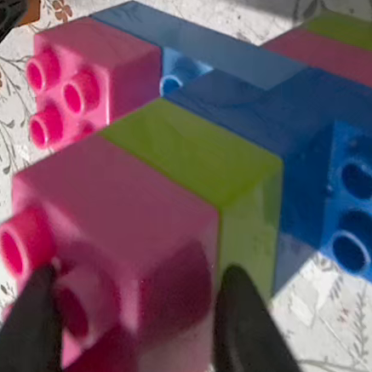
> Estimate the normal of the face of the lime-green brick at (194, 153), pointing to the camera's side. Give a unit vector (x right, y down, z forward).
x=0.05, y=-0.81, z=-0.59
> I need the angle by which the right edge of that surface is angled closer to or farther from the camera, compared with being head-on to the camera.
farther from the camera by 6°
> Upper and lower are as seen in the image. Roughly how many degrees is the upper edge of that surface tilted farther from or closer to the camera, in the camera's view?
farther from the camera by 57°
